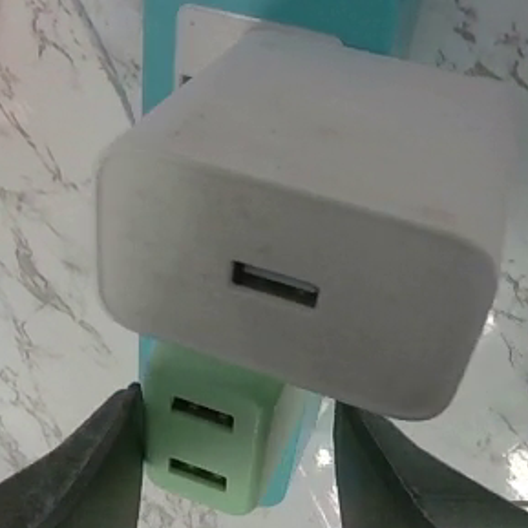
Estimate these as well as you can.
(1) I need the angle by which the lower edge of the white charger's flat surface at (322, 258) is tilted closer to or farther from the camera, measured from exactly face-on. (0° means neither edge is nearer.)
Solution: Farther from the camera by 30 deg
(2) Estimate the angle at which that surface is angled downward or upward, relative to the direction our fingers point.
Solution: Upward by 15 deg
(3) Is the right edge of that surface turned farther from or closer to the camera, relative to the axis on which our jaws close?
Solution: Closer to the camera
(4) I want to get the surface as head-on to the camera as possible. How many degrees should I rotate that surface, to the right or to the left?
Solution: Turn it to the right by 15 deg
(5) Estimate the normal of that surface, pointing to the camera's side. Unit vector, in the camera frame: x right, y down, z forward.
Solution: (-0.29, 0.49, -0.82)
